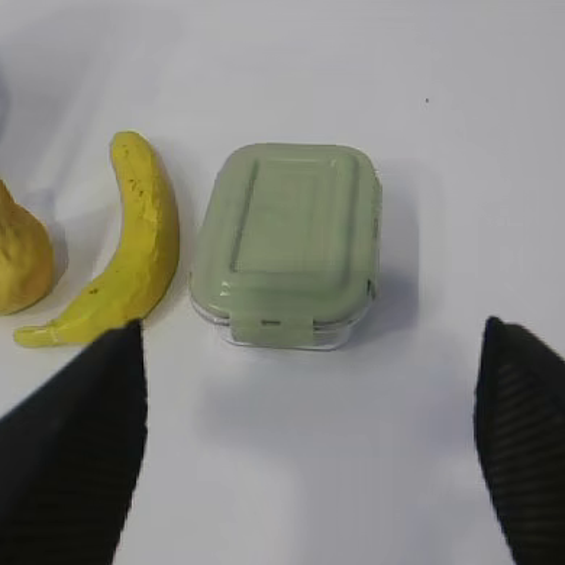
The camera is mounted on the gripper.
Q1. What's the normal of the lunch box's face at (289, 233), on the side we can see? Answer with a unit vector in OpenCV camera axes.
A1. [-0.07, -0.62, -0.78]

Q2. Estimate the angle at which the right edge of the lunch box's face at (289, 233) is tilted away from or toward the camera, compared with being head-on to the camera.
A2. 5° toward the camera

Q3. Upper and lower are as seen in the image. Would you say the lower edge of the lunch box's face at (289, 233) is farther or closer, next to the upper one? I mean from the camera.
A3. closer

